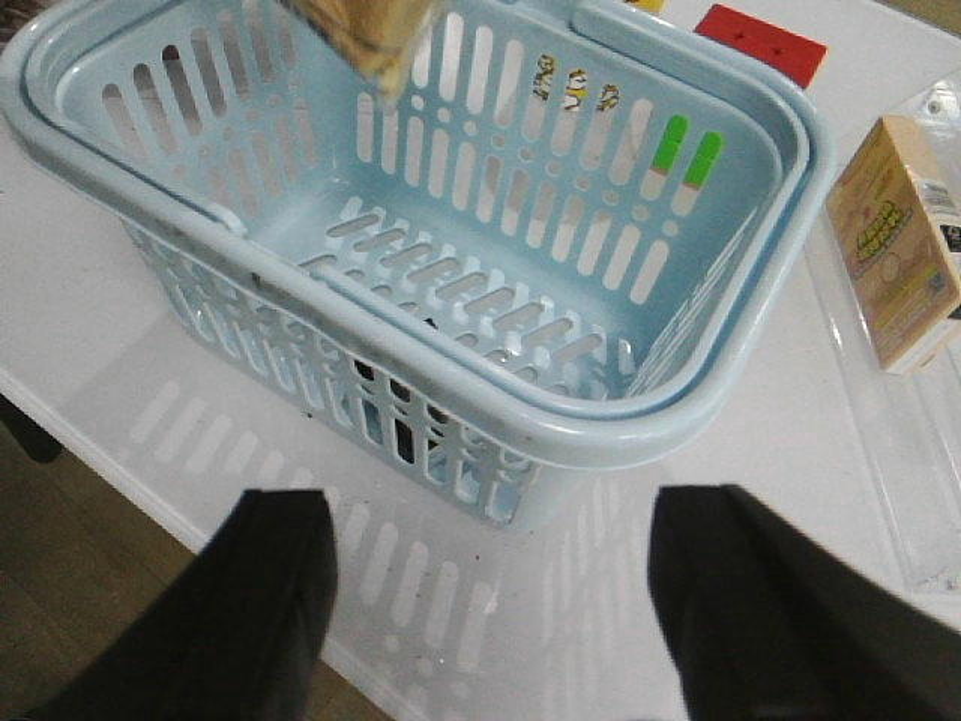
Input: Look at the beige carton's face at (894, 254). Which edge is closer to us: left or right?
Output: Right
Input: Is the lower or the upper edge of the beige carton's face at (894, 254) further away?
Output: Upper
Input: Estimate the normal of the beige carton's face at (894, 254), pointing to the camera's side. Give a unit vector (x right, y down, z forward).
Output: (-0.99, -0.07, -0.10)
